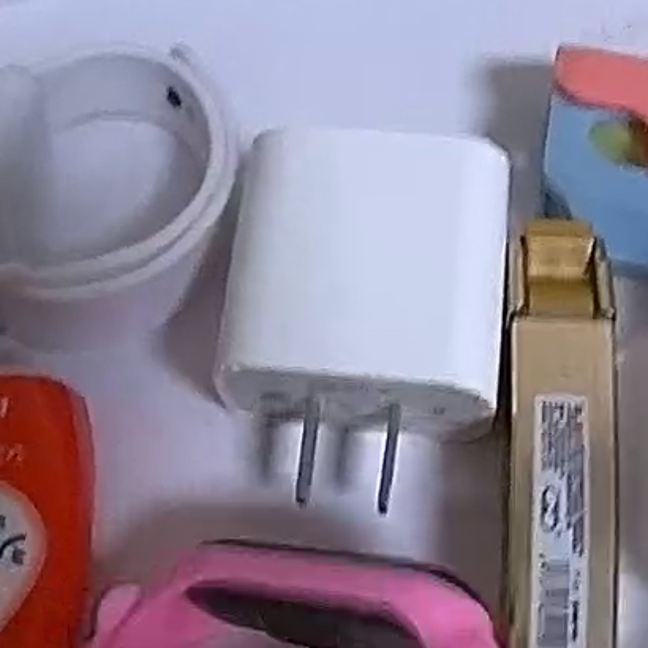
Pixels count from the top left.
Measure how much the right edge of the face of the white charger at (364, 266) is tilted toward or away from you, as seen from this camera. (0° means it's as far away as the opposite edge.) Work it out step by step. Normal (right, down, forward): [-0.07, -0.37, -0.93]
Result: Toward by 2 degrees
